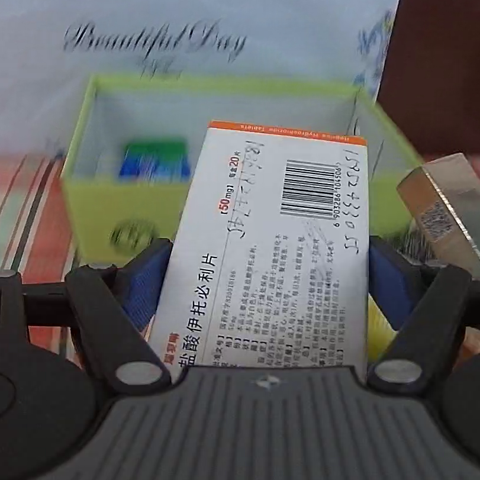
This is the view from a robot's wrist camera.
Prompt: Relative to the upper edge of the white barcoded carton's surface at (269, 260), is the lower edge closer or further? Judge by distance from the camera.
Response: Closer.

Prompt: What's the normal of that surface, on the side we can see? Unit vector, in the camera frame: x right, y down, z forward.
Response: x=-0.02, y=-0.44, z=-0.90

